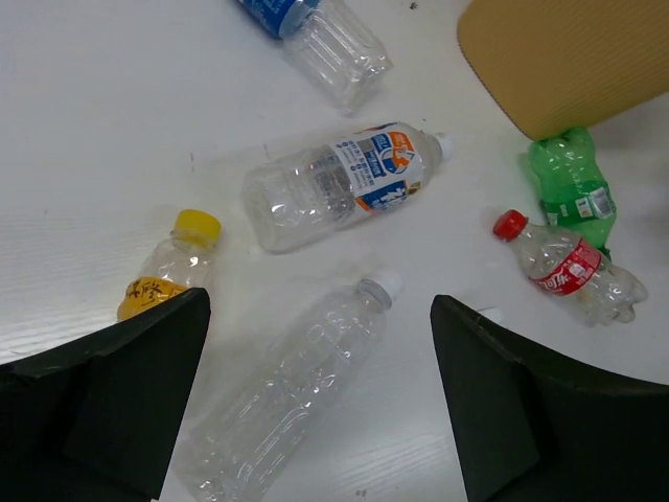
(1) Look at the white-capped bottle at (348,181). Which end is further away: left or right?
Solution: The right end.
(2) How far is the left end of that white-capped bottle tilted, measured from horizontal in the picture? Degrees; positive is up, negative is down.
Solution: -22
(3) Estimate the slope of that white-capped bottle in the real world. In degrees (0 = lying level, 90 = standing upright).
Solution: 3 degrees.
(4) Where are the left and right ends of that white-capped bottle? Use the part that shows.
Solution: (250,221) and (450,140)
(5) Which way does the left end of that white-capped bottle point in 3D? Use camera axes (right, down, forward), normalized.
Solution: (-0.84, 0.40, -0.37)
